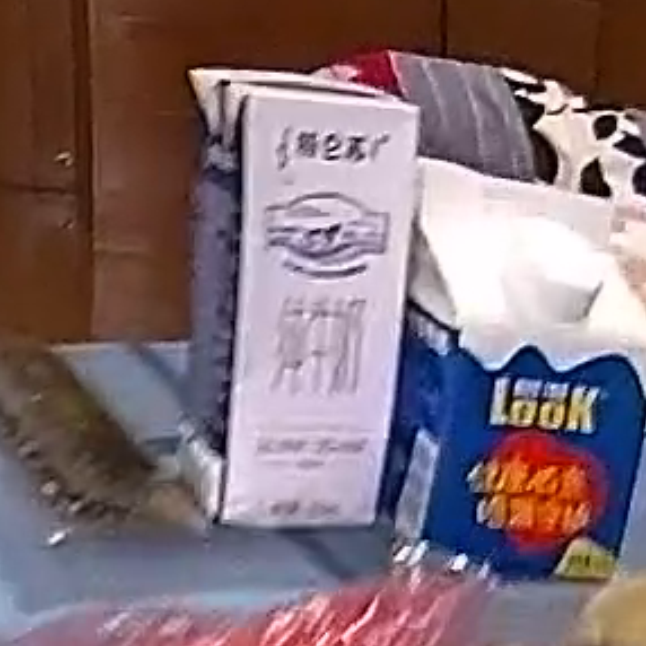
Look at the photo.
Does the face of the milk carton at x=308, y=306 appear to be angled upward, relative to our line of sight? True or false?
False
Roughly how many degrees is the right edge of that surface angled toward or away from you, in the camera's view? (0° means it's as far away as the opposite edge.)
26° away
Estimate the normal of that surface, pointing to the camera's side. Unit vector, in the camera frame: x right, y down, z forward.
[0.43, 0.30, -0.85]
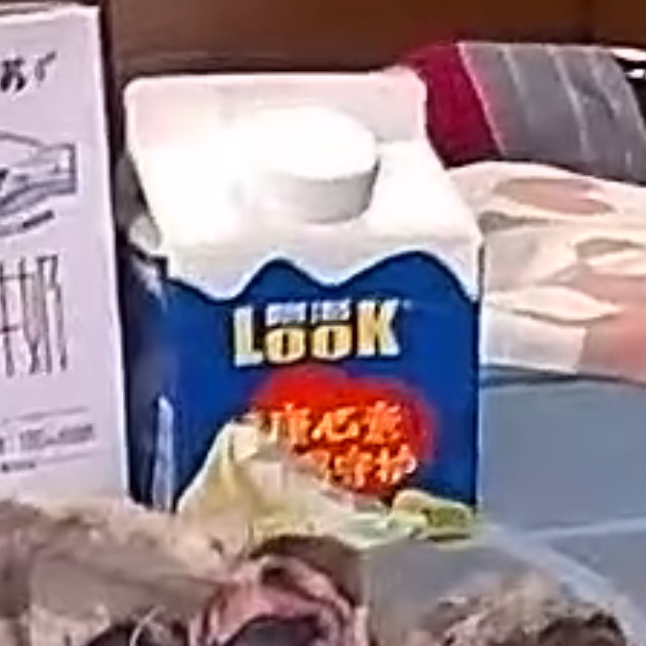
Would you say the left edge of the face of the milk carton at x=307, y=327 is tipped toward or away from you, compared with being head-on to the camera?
Toward
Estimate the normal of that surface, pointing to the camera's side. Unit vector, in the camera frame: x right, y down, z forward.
[0.32, 0.20, -0.93]
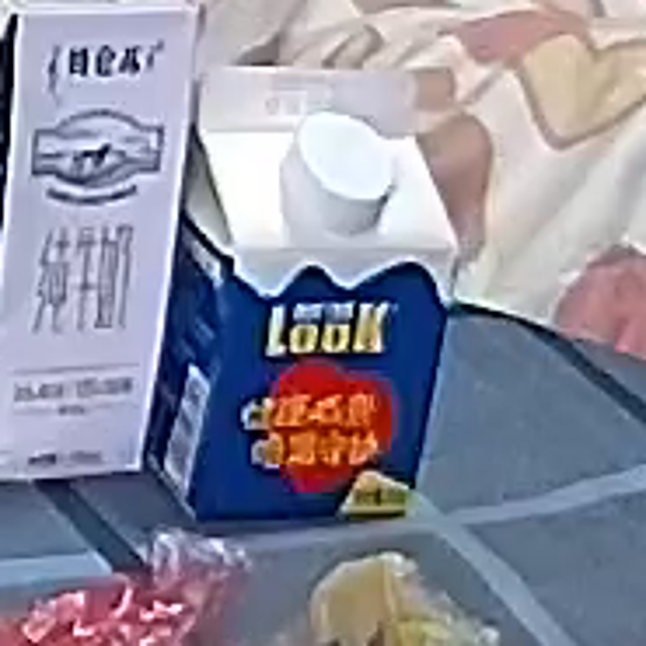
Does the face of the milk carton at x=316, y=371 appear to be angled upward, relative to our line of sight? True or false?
False
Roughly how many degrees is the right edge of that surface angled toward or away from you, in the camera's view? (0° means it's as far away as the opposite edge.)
28° away
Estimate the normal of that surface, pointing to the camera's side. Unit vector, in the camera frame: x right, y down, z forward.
[0.45, 0.36, -0.82]
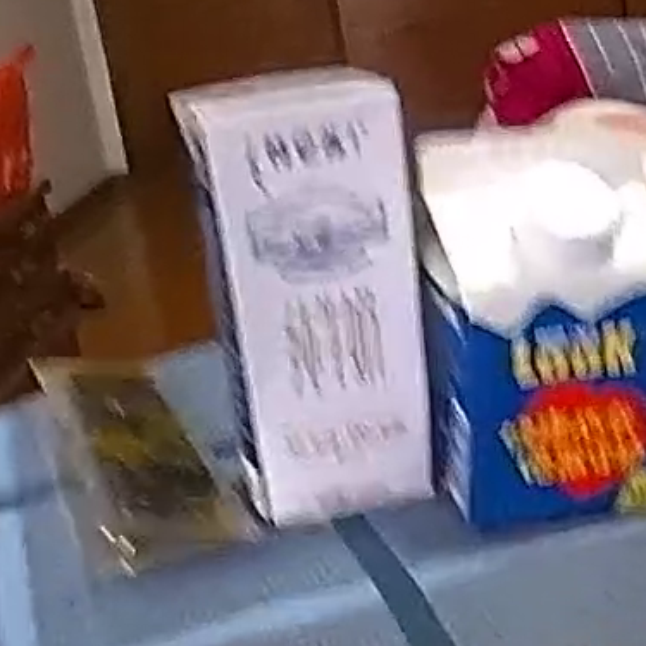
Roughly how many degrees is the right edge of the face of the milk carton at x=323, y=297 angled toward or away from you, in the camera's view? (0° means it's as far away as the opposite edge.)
16° away
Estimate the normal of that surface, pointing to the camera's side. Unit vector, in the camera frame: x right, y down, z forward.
[0.26, 0.31, -0.91]
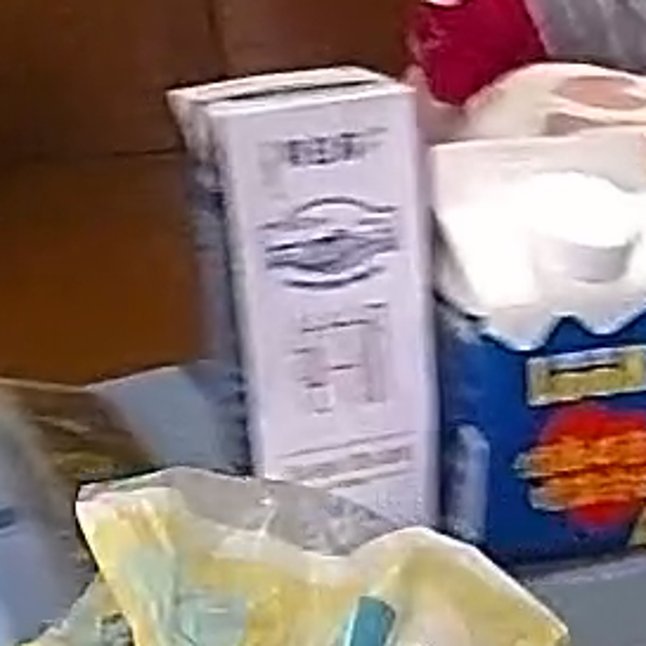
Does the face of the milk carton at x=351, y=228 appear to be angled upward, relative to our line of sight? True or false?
False
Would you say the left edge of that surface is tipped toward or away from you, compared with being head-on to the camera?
Toward
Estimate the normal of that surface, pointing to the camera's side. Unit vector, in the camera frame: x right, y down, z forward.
[0.35, 0.30, -0.89]
